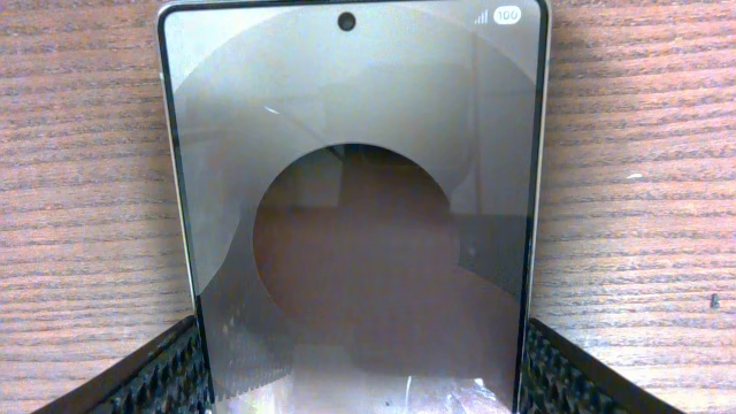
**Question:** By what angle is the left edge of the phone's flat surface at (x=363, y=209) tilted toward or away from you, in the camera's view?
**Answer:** away from me by 3 degrees

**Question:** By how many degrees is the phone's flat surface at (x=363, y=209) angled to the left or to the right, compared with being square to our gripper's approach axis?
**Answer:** to the left by 2 degrees

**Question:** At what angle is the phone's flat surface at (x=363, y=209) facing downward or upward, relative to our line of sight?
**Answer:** downward by 14 degrees

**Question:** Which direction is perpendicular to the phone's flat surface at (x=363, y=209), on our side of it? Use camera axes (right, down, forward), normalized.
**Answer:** x=-0.05, y=0.24, z=-0.97

